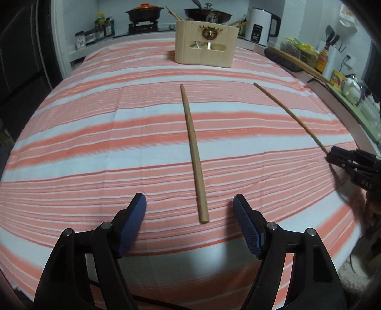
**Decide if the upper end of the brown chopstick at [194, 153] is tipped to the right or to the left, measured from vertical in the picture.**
to the left

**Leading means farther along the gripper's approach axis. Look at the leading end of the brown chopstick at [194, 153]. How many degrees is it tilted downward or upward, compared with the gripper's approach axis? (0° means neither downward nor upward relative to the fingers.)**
38° upward

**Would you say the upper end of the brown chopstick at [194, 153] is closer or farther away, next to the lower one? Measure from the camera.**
farther away

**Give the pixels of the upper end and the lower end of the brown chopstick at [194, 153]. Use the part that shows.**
[182, 83] and [205, 223]

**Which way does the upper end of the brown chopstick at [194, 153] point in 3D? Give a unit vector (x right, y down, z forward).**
[-0.11, -0.79, 0.60]

